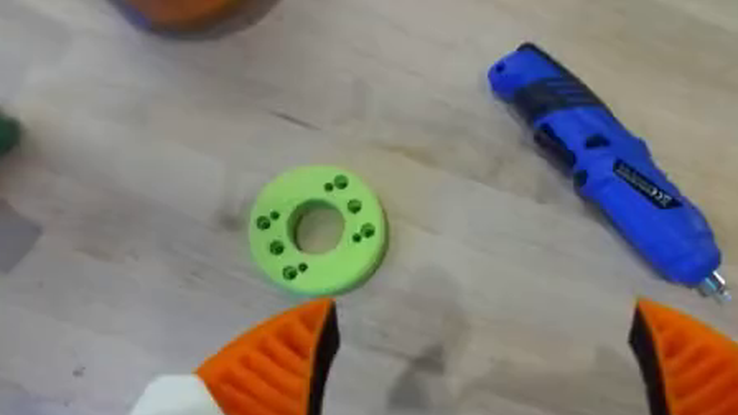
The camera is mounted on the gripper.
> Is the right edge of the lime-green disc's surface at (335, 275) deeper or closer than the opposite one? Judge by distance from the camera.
closer
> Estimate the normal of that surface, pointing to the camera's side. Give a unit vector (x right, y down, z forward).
x=-0.13, y=-0.24, z=-0.96
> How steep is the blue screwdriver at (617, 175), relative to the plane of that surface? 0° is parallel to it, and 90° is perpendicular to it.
0 degrees
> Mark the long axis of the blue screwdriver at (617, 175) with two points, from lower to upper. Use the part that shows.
(724, 301) and (509, 49)
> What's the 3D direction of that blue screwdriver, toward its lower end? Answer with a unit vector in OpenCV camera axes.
x=0.60, y=0.75, z=-0.27
